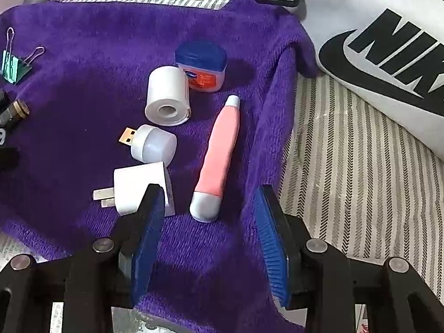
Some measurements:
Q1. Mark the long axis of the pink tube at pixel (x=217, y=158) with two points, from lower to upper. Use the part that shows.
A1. (x=199, y=221) and (x=235, y=95)

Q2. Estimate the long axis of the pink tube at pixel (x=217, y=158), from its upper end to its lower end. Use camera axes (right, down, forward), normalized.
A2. x=-0.23, y=0.85, z=-0.48

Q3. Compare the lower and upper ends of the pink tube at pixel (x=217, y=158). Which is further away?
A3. The upper end

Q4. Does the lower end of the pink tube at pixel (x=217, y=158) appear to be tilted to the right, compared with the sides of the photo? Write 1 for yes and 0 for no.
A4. 0

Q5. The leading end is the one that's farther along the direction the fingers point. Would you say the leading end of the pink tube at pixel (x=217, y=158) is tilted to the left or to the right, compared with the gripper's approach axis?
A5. To the right

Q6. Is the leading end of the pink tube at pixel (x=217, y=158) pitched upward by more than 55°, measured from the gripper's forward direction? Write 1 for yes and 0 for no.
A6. 0

